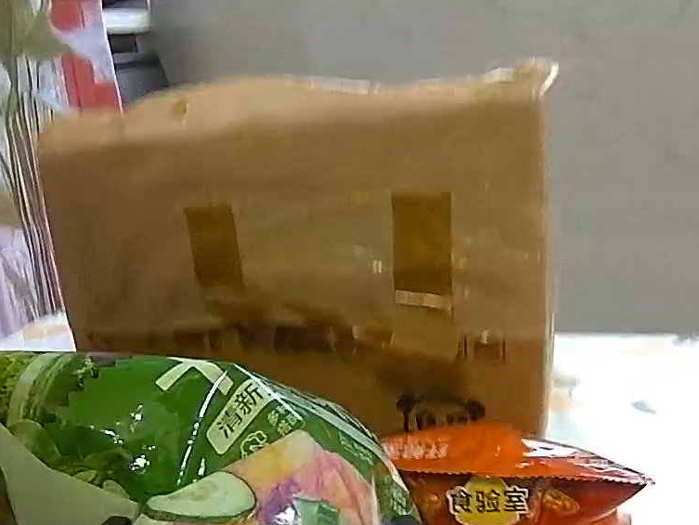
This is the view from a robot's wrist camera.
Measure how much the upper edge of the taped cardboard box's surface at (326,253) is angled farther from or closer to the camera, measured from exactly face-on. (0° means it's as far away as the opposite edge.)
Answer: 18 degrees closer to the camera
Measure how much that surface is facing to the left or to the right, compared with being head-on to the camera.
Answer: 19 degrees to the left
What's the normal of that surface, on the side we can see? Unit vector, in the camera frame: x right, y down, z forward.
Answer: [-0.28, 0.30, -0.91]
